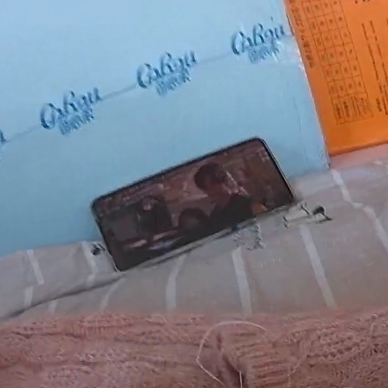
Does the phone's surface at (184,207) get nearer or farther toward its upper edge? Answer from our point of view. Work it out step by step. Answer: Normal (right, down, forward): (-0.05, -0.47, -0.88)
Result: farther
